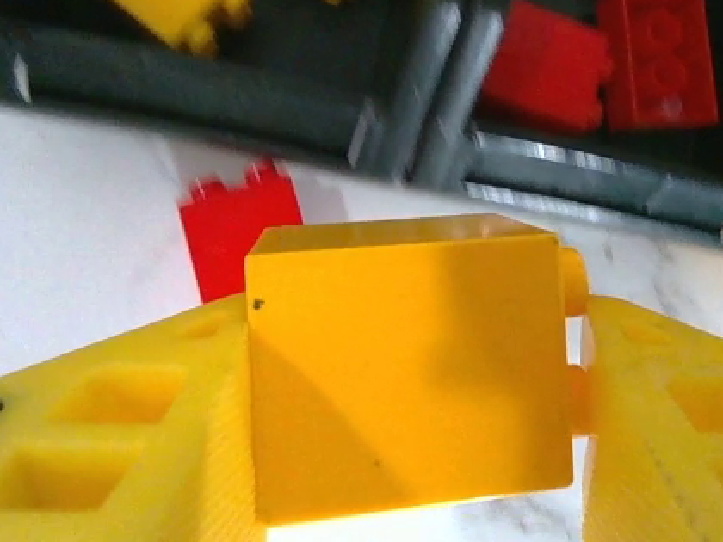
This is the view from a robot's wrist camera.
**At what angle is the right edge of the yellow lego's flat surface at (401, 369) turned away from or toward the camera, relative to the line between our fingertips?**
6° away

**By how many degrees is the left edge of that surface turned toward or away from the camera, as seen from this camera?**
4° toward

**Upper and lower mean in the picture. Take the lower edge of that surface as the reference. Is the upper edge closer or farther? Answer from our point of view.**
closer

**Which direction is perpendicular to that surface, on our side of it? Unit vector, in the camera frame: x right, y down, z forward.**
[0.01, 0.18, -0.98]

